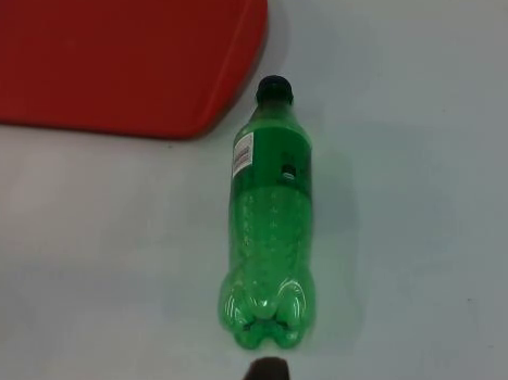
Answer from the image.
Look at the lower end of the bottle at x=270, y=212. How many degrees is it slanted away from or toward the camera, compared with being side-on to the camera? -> Toward the camera by 38 deg.
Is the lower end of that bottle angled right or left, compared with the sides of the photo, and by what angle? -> 0 deg.
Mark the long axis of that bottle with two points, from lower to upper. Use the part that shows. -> x=269, y=347 and x=270, y=76
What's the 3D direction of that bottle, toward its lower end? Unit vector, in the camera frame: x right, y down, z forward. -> (-0.02, 0.78, -0.62)
